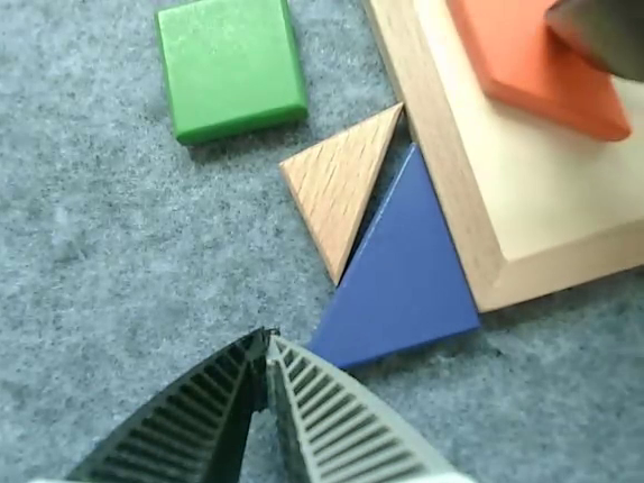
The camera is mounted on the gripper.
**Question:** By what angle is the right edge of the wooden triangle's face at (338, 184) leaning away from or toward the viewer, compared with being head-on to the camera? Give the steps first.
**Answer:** Normal (right, down, forward): x=-0.04, y=-0.15, z=-0.99
Result: 0°

